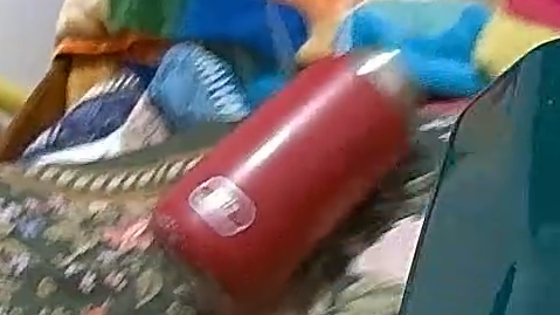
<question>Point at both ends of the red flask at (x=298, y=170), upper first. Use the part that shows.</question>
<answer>(x=408, y=65) and (x=194, y=280)</answer>
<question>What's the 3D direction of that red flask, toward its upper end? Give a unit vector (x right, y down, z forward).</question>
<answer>[0.68, -0.63, 0.39]</answer>
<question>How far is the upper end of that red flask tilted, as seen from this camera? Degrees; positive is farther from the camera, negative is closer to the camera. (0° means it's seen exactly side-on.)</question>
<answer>24</answer>
